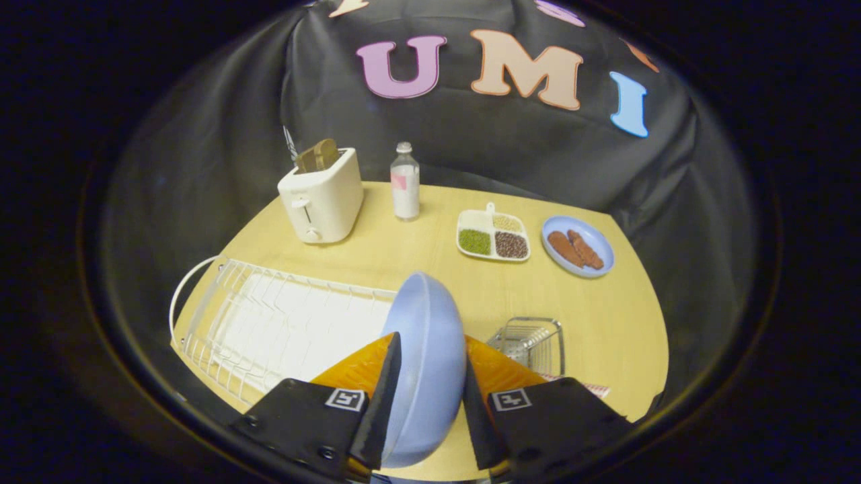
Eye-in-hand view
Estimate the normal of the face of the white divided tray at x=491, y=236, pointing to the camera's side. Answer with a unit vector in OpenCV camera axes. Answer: x=0.01, y=-0.70, z=-0.71
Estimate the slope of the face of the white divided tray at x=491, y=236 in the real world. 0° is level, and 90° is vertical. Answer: 2 degrees
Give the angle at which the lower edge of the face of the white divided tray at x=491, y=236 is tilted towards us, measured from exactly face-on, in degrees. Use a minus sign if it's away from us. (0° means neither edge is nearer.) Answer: 47
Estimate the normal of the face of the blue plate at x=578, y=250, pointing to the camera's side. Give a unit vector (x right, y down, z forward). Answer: x=0.03, y=-0.73, z=-0.69
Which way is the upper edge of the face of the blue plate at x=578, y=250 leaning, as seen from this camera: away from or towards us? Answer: away
